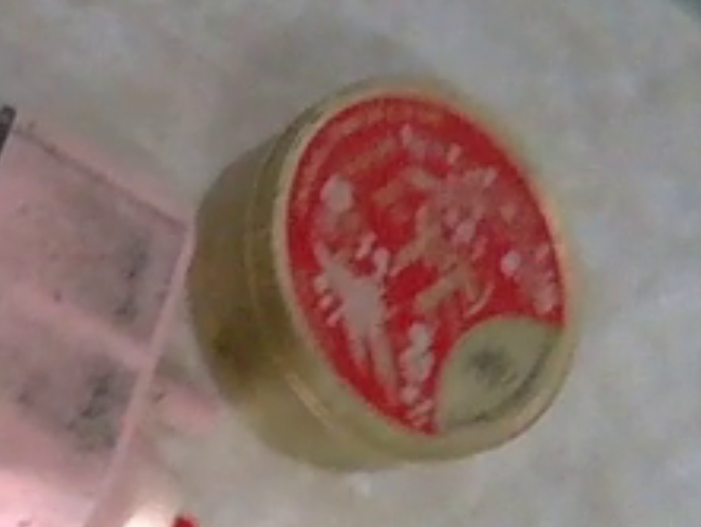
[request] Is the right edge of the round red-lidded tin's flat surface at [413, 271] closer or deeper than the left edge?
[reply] Deeper
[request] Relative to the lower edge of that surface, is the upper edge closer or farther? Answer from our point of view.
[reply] Farther
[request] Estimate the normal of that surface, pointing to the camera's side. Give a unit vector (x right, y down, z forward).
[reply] [0.61, -0.27, -0.74]
